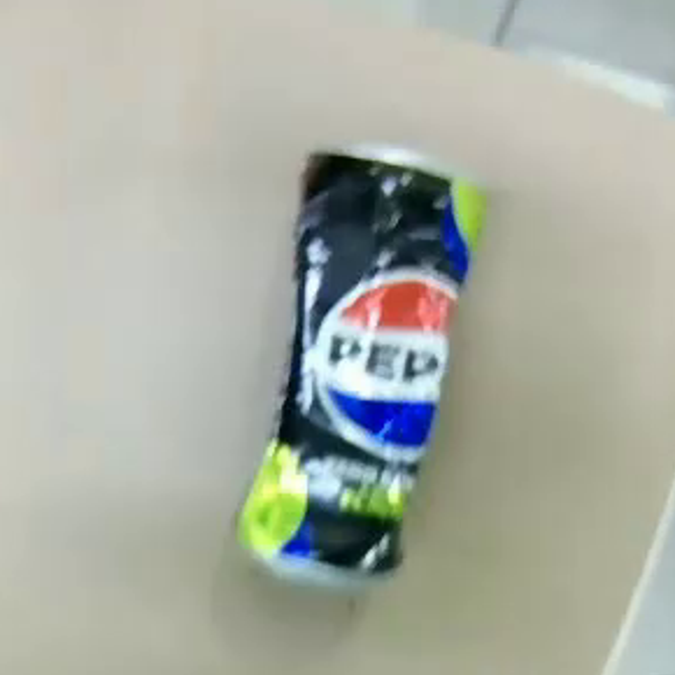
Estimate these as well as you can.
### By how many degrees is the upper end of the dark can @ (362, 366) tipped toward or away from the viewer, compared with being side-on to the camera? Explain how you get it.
Ends: upper (405, 151); lower (314, 581)
Axis, lower to upper (right, down, forward): [0.21, -0.98, 0.04]
Result: away by 1°

